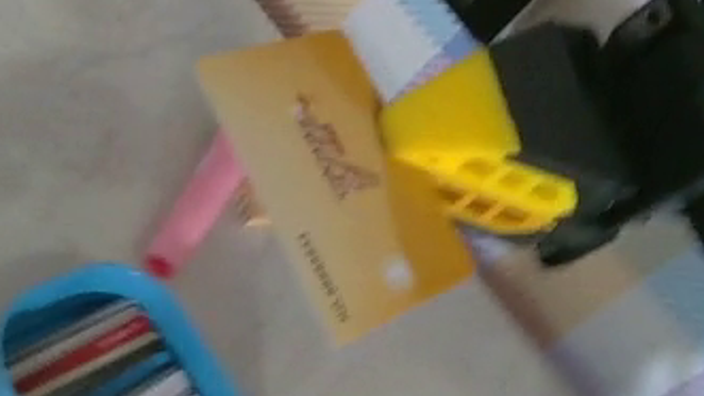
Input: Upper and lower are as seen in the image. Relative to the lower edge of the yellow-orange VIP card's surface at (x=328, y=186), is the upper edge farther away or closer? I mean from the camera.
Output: farther away
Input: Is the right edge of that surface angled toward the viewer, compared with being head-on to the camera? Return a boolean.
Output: false
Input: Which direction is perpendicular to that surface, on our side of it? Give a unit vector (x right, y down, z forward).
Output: x=0.46, y=-0.40, z=-0.79
